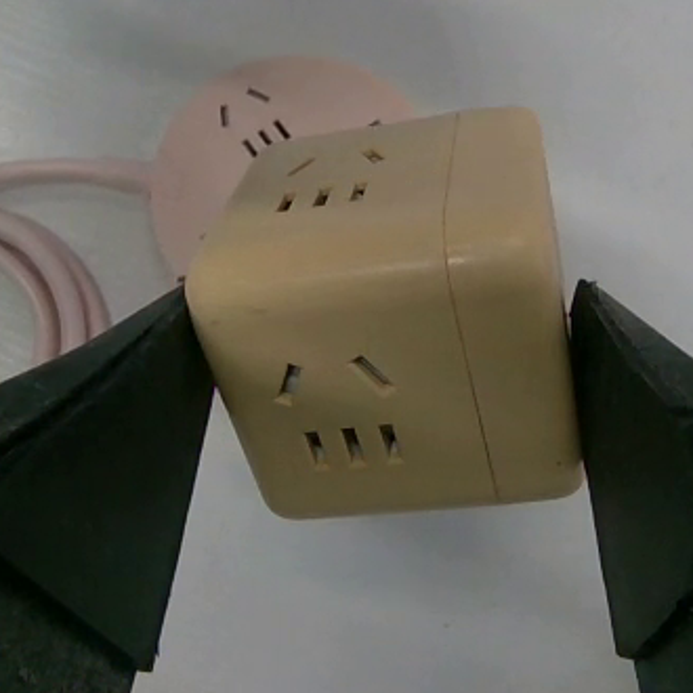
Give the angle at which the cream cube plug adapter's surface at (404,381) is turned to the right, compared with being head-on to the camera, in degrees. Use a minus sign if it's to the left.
-6
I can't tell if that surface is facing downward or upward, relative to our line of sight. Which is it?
Downward.
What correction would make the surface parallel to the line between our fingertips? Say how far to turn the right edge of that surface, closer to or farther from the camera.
Turn it farther from the camera by 3 degrees.
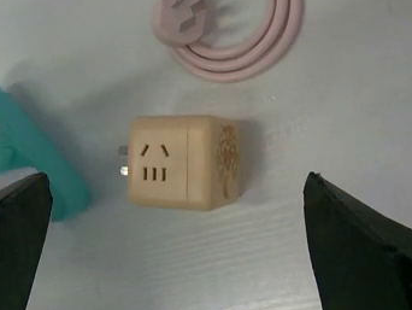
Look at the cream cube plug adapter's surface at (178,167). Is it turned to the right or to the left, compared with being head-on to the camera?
To the left.
